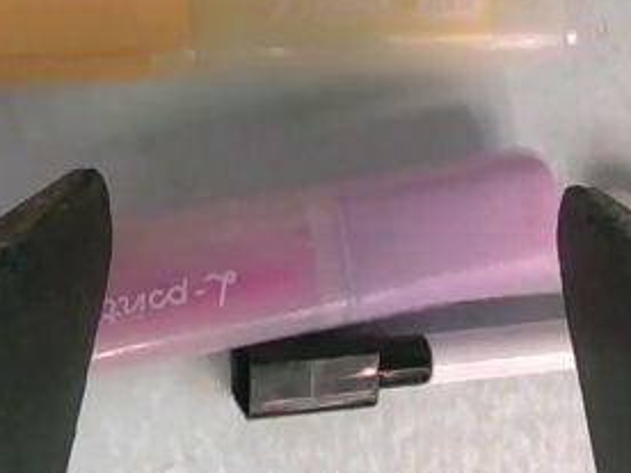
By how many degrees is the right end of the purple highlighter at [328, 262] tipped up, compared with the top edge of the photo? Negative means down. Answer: 12
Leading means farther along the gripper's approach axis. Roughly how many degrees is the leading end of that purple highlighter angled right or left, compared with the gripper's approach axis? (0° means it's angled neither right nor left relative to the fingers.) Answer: 75 degrees right.
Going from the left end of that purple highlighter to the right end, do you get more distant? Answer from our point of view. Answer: Yes.
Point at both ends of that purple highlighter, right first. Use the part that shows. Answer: [564, 211] and [88, 313]
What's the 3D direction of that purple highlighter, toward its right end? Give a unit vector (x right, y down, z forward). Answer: (0.97, -0.20, 0.16)
